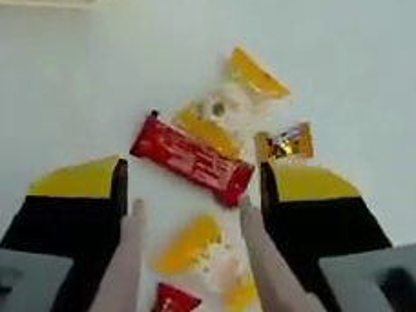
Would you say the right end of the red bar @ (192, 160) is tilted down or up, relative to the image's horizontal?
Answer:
Down
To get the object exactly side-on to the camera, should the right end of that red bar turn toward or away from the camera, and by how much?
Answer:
Turn it 5° toward the camera
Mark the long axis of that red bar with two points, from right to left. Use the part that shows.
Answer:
(247, 187) and (138, 131)
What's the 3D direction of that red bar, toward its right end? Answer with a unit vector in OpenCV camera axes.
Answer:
x=0.88, y=0.47, z=0.12
